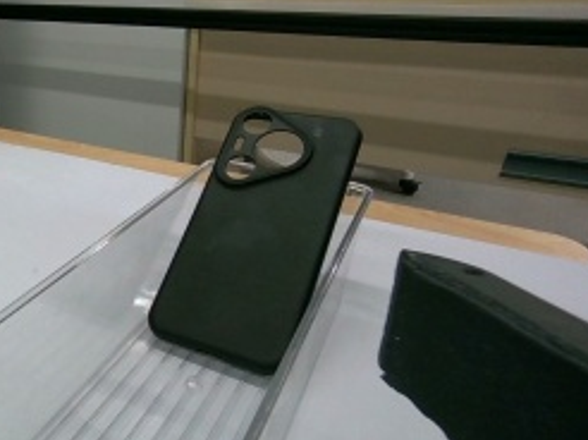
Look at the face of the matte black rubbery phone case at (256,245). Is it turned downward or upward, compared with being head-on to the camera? up
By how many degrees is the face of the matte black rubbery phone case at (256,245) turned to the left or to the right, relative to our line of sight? 3 degrees left
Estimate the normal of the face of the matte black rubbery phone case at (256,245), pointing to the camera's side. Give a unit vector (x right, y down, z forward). x=0.00, y=-0.51, z=-0.86
